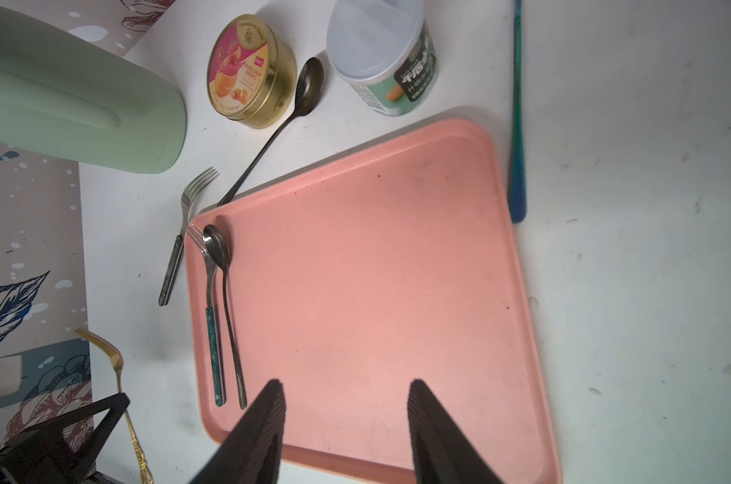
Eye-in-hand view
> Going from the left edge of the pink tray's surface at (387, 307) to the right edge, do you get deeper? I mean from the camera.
Nope.
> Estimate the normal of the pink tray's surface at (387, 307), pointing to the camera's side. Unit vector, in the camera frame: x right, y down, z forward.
[-0.41, -0.01, -0.91]
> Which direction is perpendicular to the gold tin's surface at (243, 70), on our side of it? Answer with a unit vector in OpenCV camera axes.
[-0.41, 0.01, -0.91]
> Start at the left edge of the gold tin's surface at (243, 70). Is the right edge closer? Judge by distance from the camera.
Yep.
